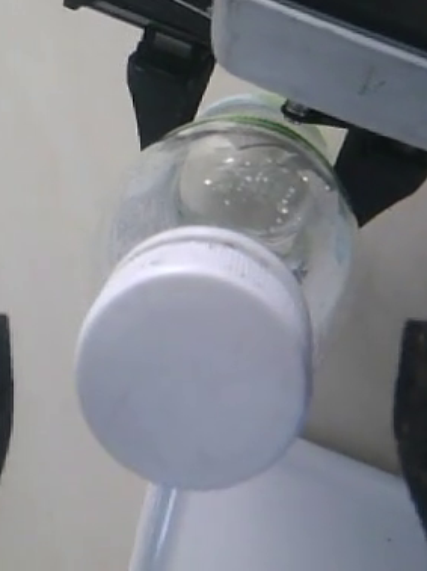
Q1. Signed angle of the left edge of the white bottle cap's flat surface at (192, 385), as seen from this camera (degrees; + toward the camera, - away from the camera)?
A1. -15

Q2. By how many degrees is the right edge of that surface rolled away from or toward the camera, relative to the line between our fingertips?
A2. 13 degrees toward

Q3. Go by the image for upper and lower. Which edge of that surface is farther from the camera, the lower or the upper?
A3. Lower

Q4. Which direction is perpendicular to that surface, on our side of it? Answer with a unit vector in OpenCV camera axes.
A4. (-0.22, 0.20, -0.96)

